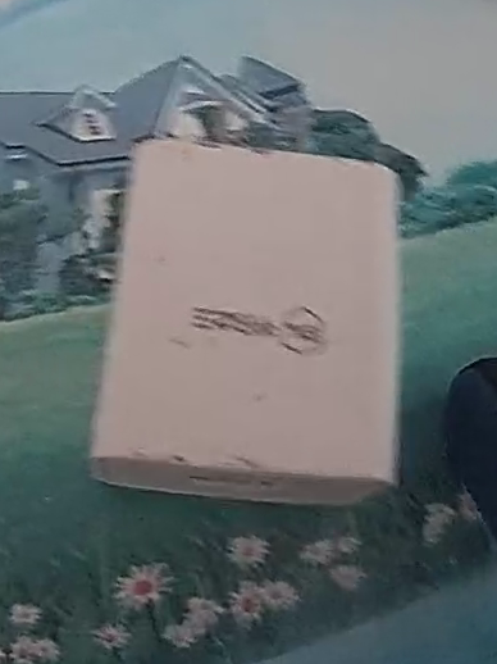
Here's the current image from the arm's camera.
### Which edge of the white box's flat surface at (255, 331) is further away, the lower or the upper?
Upper.

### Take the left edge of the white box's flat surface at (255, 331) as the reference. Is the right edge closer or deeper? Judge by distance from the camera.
Deeper.

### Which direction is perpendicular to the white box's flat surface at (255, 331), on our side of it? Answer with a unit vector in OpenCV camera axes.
x=0.16, y=-0.31, z=-0.94

